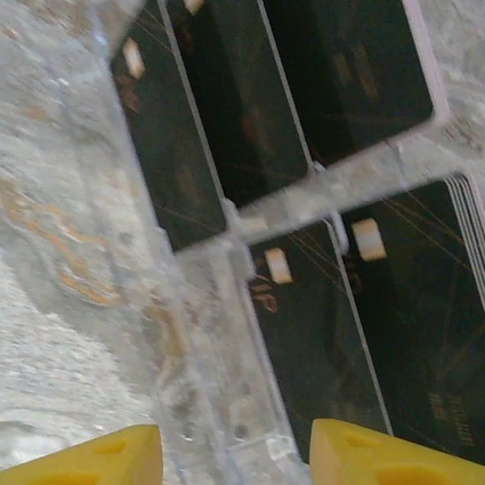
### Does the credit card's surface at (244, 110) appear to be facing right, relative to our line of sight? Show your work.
Normal (right, down, forward): (-0.66, 0.15, -0.73)
Result: no

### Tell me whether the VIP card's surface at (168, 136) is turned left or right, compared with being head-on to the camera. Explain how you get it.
Normal (right, down, forward): (-0.70, 0.19, -0.69)
Result: left

